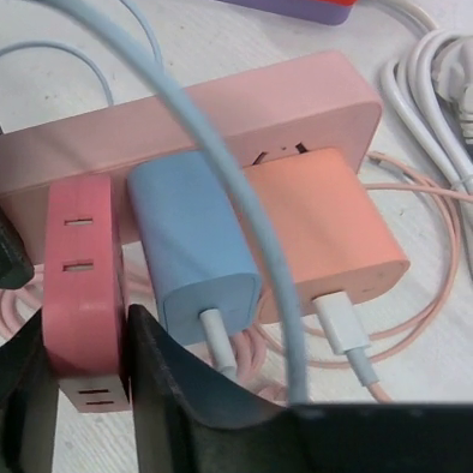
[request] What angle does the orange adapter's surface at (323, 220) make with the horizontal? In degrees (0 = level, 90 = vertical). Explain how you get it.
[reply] Normal (right, down, forward): [0.03, -0.51, -0.86]
Up: [0.11, -0.20, -0.97]
Result: 20 degrees.
